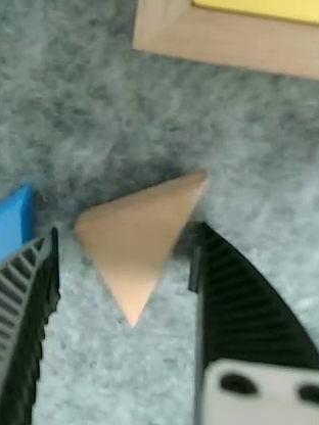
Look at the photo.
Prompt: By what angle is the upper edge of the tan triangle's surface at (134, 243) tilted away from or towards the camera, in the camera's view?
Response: towards the camera by 34 degrees

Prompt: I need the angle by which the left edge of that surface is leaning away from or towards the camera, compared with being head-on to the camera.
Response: away from the camera by 5 degrees

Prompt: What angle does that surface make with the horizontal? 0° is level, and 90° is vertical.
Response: 2 degrees

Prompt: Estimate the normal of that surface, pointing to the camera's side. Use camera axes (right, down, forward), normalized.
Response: x=-0.02, y=0.50, z=-0.87

